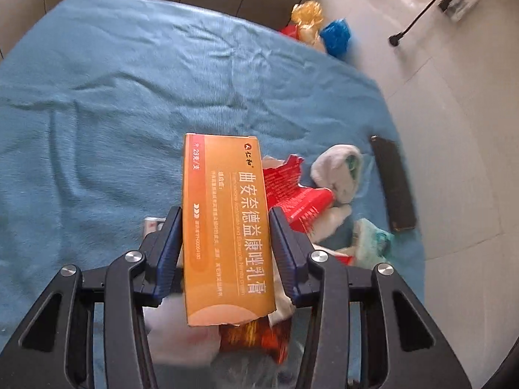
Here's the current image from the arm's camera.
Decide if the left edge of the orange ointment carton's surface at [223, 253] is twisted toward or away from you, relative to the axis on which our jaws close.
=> Toward me.
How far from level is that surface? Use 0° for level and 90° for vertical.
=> 3°.
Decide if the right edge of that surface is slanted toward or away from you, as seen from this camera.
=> Away from me.
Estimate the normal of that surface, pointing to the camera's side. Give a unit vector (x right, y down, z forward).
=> [0.40, -0.34, -0.85]
